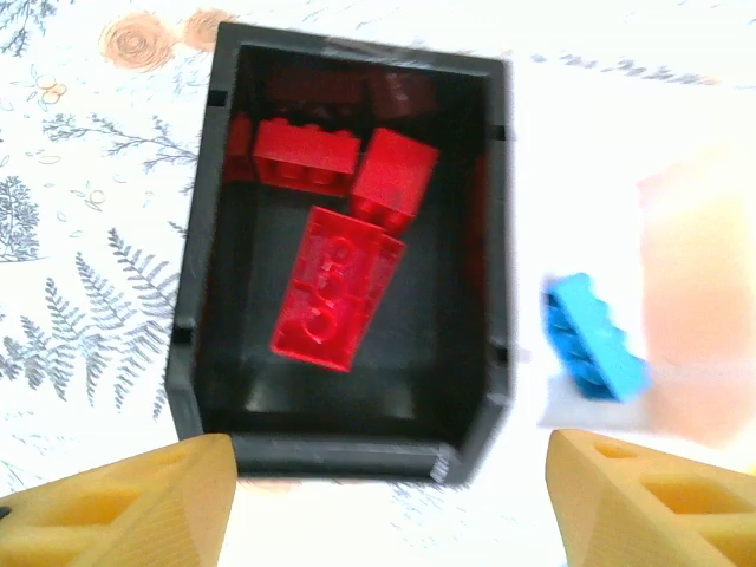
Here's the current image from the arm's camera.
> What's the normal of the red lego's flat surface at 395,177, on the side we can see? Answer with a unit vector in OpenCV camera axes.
[0.14, -0.16, -0.98]
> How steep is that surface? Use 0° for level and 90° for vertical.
3°
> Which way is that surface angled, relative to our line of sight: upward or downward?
upward
